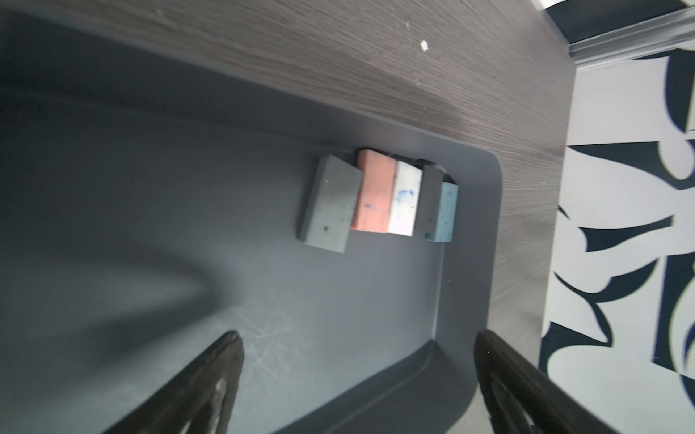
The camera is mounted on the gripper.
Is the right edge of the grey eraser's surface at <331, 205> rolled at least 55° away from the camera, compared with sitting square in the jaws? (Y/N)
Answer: N
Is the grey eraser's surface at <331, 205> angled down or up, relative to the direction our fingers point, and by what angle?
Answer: Up by 17°
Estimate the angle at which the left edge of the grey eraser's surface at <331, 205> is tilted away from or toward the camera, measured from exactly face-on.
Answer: Toward the camera by 29°
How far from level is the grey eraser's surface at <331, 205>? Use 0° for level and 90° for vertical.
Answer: 4°
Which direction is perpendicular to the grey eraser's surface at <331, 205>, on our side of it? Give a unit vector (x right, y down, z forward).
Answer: [0.54, 0.16, -0.83]
